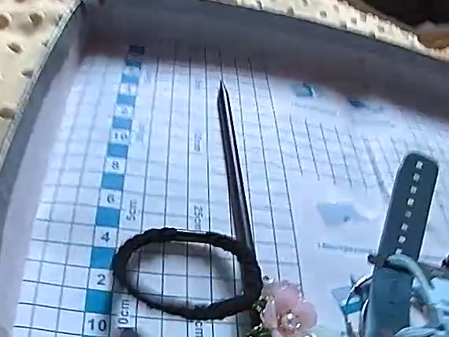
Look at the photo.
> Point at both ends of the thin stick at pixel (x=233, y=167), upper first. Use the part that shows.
(x=220, y=83) and (x=245, y=251)
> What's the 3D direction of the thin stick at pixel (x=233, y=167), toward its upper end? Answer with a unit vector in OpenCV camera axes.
x=-0.10, y=-0.72, z=0.68
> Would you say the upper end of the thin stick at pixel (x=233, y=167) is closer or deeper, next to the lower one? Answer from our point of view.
deeper
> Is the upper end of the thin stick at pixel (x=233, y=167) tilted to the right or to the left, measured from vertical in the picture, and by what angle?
8 degrees to the left
